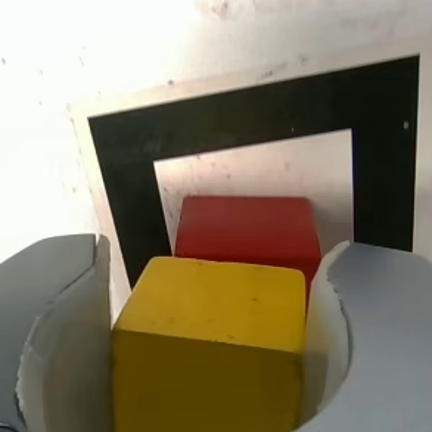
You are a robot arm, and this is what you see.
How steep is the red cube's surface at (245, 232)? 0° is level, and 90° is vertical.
86 degrees
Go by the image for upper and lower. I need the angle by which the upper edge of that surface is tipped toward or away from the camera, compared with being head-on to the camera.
Away from the camera by 67 degrees
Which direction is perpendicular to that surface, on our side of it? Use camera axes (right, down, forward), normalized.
[0.01, -0.93, -0.36]
